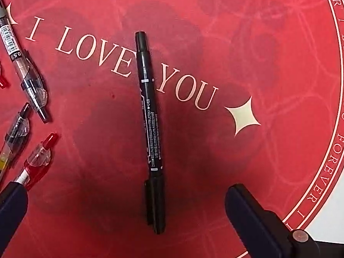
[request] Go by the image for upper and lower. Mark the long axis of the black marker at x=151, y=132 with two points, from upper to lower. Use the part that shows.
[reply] x=141, y=31 and x=158, y=234
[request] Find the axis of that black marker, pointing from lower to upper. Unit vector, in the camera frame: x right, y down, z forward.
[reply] (-0.08, -0.98, -0.18)
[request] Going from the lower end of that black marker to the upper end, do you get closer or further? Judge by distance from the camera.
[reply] closer
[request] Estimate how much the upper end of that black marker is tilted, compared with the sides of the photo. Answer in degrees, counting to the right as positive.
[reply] -5
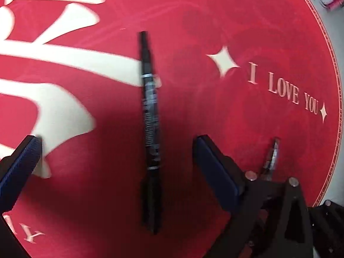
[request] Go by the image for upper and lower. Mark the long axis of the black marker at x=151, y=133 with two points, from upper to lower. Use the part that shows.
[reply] x=144, y=31 and x=151, y=234
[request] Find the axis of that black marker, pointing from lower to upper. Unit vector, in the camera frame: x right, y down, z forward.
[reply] (-0.06, -1.00, -0.07)
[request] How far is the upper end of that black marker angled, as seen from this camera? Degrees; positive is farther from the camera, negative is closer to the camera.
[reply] -7
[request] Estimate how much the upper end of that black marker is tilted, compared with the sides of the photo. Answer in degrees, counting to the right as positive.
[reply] -2
